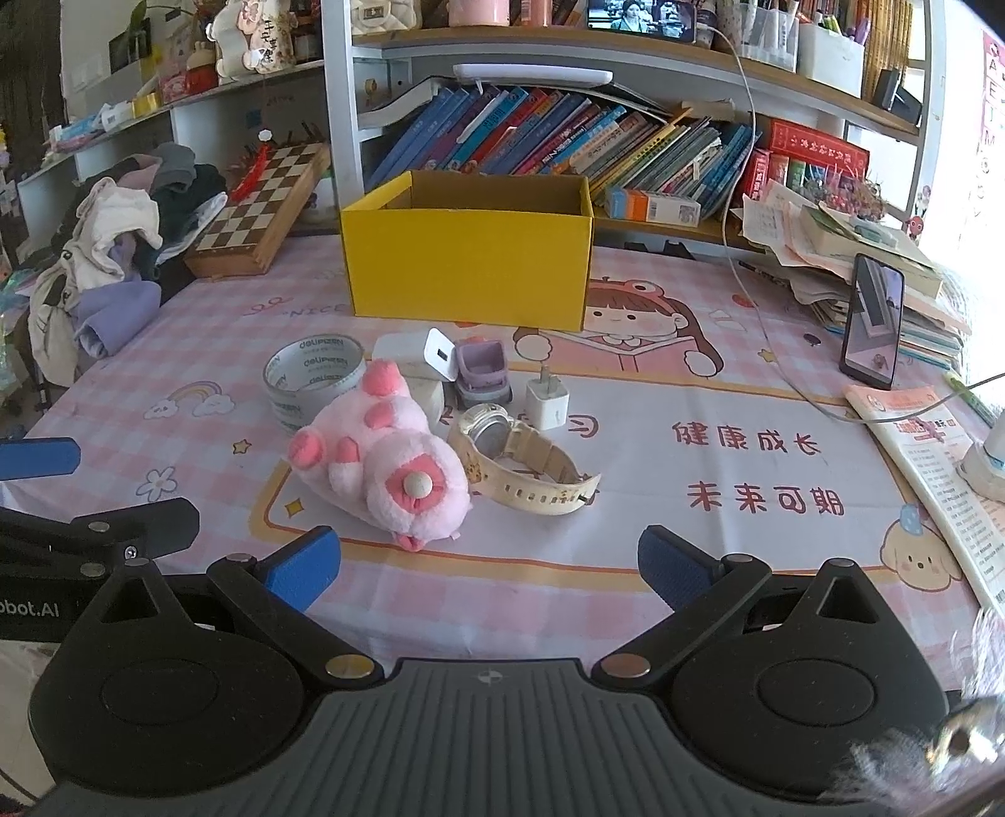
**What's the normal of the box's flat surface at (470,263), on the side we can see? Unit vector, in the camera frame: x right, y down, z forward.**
(-0.14, 0.64, -0.75)

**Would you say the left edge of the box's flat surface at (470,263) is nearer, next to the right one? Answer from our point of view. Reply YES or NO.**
NO

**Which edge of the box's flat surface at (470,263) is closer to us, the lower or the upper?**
the upper edge

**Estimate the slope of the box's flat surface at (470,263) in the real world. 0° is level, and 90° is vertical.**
89°

